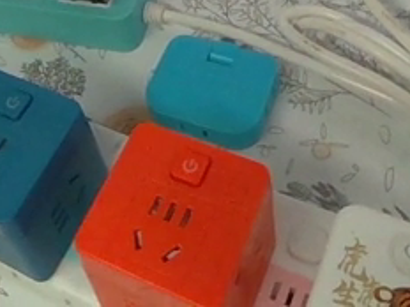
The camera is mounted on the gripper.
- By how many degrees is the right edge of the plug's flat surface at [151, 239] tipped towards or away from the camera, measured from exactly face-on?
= towards the camera by 8°
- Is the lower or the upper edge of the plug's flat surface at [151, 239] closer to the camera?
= the lower edge
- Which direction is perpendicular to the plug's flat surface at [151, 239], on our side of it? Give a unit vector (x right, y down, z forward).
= [-0.07, -0.50, -0.87]
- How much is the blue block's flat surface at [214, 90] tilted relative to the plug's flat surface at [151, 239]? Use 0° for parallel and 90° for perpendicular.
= 2°
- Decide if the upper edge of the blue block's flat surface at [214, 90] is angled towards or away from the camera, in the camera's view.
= away from the camera
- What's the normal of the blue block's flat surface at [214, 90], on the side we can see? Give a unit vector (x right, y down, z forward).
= [-0.10, -0.51, -0.86]
